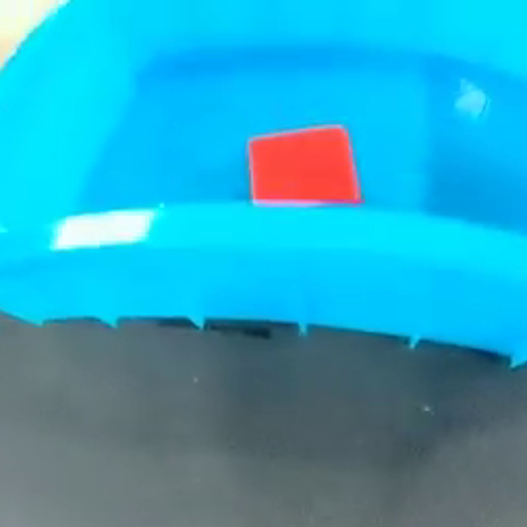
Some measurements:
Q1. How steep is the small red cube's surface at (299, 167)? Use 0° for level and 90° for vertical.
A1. 4°

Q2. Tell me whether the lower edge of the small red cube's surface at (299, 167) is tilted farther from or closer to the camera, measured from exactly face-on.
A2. closer to the camera

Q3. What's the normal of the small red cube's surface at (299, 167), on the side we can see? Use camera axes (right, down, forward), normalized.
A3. (-0.16, -0.38, -0.91)

